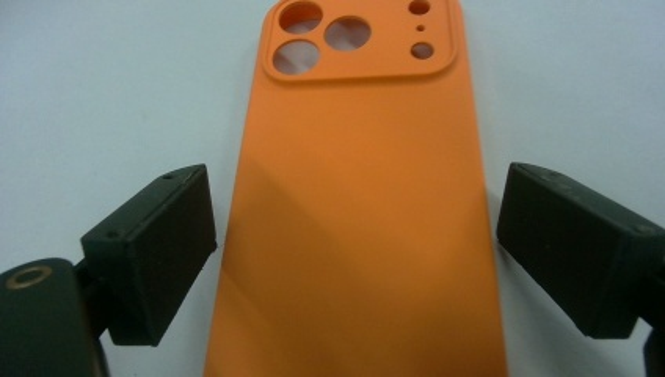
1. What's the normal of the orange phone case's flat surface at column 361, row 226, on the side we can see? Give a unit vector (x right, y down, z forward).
[-0.10, -0.35, -0.93]
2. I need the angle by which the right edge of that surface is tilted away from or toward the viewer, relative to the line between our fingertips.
toward the viewer by 6 degrees
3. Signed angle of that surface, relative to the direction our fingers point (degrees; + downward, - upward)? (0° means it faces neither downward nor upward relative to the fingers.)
-39
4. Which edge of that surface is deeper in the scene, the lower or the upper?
the upper edge
